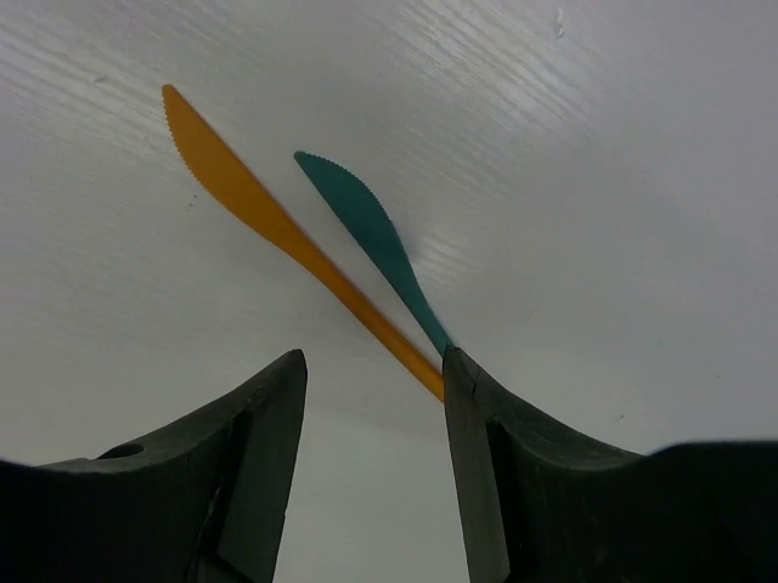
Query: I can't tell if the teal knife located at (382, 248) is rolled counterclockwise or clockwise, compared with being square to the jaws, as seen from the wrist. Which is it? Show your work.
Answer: Ends: upper (310, 141); lower (450, 349)
Axis, lower to upper (right, down, forward): [-0.50, -0.70, -0.51]
Fingers: [0.00, -0.76, 0.65]
Result: CCW
